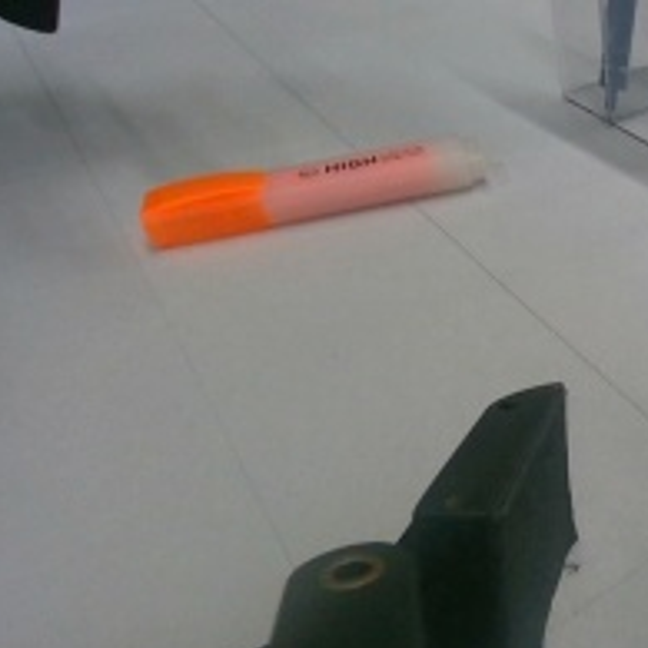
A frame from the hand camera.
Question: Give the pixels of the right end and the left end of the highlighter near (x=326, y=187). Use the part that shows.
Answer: (x=486, y=158) and (x=140, y=220)

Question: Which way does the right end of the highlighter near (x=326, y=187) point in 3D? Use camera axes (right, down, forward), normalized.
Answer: [0.95, -0.26, -0.16]

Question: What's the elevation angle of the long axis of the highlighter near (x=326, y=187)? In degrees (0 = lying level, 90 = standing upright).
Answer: 0 degrees

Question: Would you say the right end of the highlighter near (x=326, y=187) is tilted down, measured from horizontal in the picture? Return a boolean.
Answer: false

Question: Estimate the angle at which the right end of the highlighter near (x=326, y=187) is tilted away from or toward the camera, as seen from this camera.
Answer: 6 degrees toward

